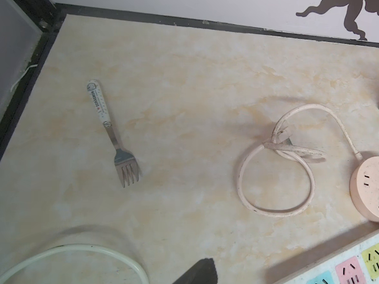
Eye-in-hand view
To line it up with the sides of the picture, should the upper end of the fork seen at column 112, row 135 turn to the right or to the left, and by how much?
Turn it 23 degrees to the right.
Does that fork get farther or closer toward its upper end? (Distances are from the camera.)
Farther.
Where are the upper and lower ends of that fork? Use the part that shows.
column 89, row 80 and column 133, row 184
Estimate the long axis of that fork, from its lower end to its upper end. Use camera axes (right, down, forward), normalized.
[-0.38, -0.83, 0.41]
